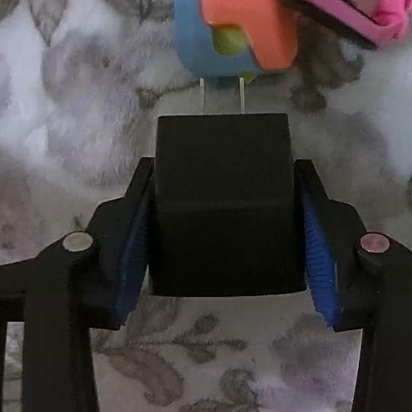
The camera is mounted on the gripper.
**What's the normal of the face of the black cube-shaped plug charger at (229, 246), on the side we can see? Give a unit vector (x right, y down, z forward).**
(-0.04, 0.23, -0.97)

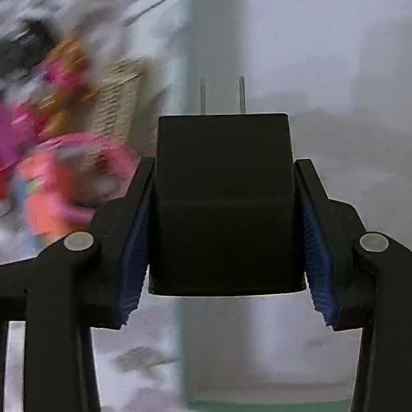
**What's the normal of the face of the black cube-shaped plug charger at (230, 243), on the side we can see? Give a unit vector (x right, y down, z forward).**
(-0.06, 0.13, -0.99)

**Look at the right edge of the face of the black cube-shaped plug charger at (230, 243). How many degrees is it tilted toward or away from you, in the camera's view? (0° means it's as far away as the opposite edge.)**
0 degrees

